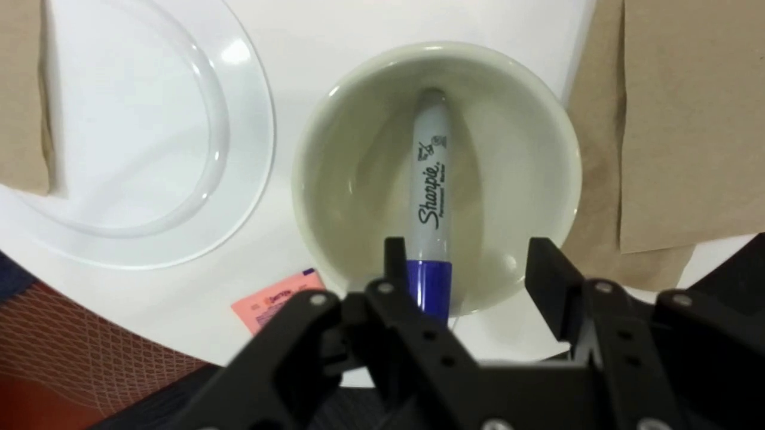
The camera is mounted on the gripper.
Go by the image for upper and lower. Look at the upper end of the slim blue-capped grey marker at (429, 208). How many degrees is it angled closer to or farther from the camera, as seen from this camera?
Farther by 11 degrees.
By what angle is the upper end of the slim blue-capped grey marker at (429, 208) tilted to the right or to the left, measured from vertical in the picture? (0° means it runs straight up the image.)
0 degrees.
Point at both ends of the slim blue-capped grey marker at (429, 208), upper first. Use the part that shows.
(429, 90) and (428, 324)
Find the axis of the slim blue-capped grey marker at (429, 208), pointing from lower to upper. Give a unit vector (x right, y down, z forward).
x=0.02, y=-0.99, z=0.16
